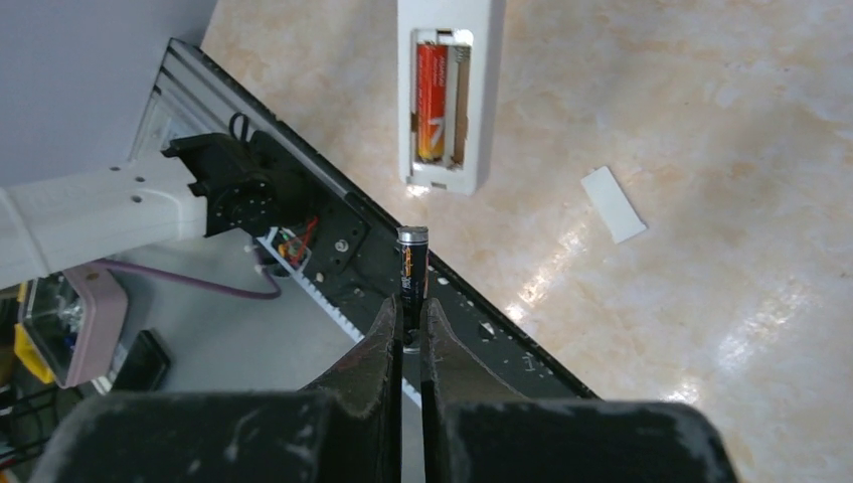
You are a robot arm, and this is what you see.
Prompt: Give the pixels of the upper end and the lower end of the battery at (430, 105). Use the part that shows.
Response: (431, 44) and (430, 161)

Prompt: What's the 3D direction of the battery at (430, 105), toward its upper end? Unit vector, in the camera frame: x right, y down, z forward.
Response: [0.01, -0.88, -0.48]

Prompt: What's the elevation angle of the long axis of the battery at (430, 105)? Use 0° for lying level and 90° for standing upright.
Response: 21 deg

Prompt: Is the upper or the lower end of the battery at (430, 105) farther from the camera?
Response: the lower end

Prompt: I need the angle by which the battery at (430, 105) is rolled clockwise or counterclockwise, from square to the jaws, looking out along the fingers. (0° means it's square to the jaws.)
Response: 0 deg

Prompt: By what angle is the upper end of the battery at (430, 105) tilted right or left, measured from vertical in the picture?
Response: 1 deg right

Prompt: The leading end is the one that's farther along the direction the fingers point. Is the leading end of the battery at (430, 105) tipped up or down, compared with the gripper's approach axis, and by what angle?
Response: 69 deg up

